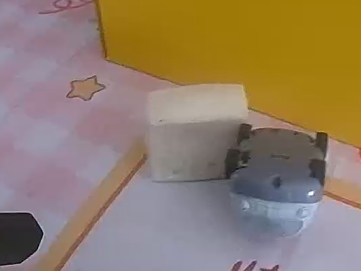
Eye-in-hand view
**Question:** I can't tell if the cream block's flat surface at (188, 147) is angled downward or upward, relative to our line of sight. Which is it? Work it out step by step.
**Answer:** Normal (right, down, forward): x=0.00, y=0.59, z=-0.81
Result: down

